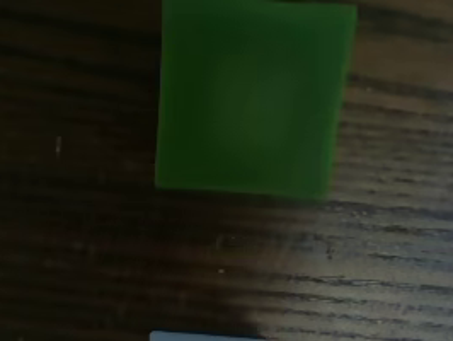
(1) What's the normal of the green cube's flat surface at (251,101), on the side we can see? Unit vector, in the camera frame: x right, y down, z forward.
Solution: x=-0.01, y=0.11, z=-0.99
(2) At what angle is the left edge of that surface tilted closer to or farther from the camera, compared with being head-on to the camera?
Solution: 2 degrees closer
